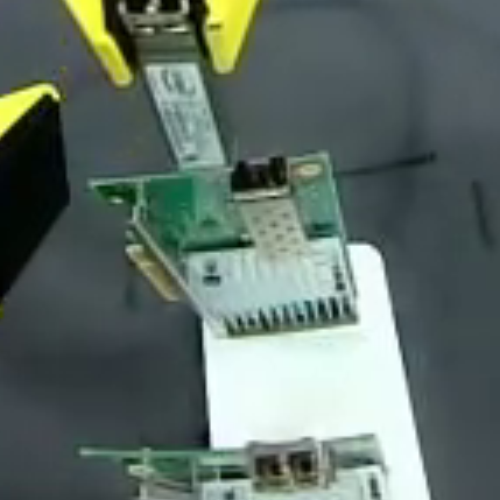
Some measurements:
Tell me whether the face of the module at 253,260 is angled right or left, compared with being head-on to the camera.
Right.

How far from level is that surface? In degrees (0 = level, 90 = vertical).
89 degrees.

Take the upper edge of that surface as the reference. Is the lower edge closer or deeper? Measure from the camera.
Deeper.

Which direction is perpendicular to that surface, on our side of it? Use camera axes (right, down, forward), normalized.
[0.07, 0.91, -0.41]

